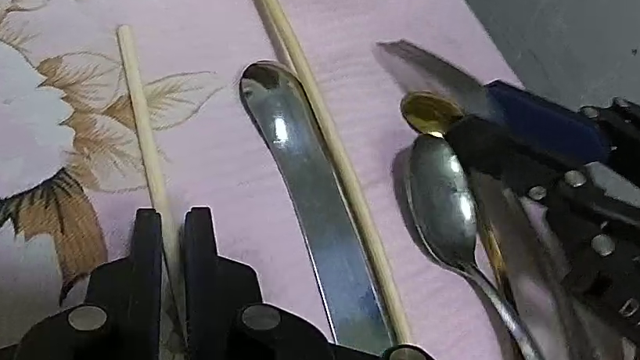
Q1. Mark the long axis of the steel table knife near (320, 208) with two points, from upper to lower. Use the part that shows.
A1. (262, 60) and (369, 358)

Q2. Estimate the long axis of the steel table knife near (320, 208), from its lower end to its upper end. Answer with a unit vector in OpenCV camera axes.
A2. x=-0.35, y=-0.90, z=0.24

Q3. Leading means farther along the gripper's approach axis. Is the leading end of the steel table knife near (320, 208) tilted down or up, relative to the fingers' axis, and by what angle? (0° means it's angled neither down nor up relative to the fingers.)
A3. Up by 45 deg

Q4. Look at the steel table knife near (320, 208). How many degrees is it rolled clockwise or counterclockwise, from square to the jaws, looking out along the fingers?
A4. Counterclockwise by 19 deg

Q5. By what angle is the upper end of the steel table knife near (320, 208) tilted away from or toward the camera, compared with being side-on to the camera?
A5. Away from the camera by 12 deg

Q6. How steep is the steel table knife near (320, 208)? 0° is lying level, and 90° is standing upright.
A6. 1 deg

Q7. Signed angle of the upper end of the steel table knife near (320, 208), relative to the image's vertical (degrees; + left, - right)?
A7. 20

